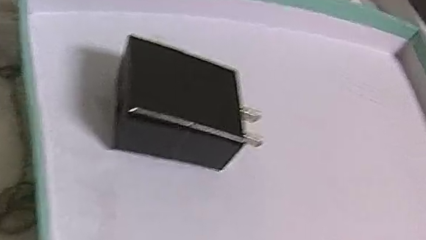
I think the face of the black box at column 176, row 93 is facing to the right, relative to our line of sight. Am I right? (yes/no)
yes
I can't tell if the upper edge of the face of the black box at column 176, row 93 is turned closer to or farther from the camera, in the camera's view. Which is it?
farther from the camera
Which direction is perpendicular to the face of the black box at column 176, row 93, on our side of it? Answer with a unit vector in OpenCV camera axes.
(0.45, -0.52, -0.73)
